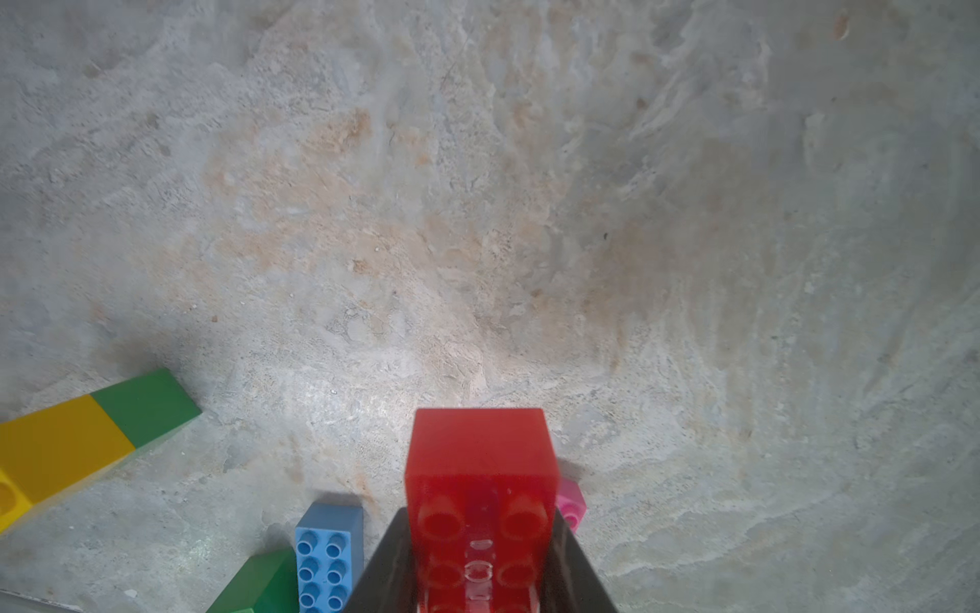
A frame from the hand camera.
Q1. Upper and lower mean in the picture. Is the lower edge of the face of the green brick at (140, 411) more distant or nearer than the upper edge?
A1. Nearer

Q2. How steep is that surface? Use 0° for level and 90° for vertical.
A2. 86 degrees

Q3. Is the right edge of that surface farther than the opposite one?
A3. Yes

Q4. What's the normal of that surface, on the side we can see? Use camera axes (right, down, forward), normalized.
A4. (0.82, -0.55, -0.16)

